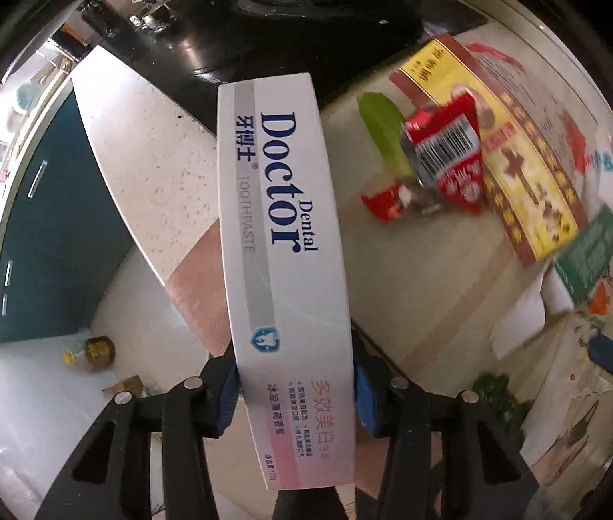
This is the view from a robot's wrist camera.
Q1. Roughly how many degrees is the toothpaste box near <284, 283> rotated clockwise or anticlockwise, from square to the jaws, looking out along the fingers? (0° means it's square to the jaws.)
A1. anticlockwise by 6°

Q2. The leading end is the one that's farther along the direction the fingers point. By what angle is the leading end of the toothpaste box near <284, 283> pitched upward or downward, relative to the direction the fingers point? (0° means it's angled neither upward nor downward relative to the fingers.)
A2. upward by 74°

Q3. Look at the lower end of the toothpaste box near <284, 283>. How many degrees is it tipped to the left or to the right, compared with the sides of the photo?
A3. to the right by 5°

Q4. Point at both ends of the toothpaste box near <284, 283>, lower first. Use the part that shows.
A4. <306, 489> and <268, 75>

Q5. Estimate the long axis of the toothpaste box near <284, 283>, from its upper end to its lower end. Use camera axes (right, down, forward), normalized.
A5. (0.09, 0.99, -0.05)

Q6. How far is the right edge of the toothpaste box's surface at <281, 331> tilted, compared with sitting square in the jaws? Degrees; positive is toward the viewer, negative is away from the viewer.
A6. 1

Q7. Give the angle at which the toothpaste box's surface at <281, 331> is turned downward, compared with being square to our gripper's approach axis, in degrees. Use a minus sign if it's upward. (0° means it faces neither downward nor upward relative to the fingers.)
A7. -17

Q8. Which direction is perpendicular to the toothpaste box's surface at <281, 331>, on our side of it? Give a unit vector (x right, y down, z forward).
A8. (0.05, -0.07, -1.00)

